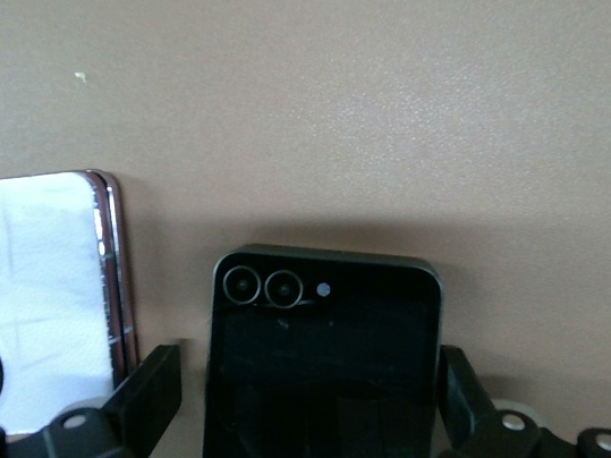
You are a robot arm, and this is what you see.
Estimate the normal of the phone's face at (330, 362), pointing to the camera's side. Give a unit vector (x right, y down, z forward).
[-0.15, 0.10, -0.98]
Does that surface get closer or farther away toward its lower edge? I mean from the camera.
Farther away
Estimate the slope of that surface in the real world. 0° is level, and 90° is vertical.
1°
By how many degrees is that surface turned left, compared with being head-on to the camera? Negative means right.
5
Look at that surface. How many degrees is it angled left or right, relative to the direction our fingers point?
Left by 4°
